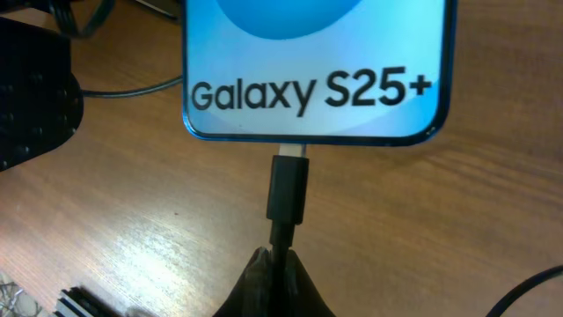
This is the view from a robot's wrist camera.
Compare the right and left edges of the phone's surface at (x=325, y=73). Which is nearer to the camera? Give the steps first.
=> Normal (right, down, forward): x=-0.41, y=0.12, z=-0.90
Result: Right.
